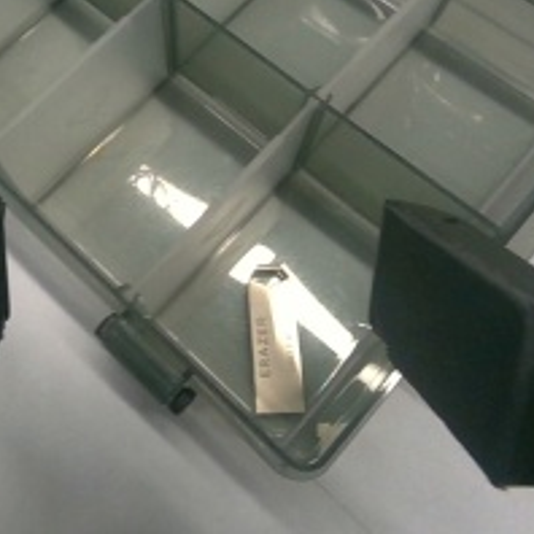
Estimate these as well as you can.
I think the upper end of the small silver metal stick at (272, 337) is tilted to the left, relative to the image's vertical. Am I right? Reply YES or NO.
YES
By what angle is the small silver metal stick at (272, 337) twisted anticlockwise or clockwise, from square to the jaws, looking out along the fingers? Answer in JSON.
{"direction": "anticlockwise", "degrees": 6}
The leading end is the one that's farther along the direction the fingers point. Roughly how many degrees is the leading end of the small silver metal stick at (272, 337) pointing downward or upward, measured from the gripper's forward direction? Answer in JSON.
{"direction": "up", "degrees": 52}
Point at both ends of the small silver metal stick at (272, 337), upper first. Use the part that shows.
(261, 265) and (284, 414)
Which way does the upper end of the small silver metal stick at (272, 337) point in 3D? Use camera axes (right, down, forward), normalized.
(-0.14, -0.96, 0.23)
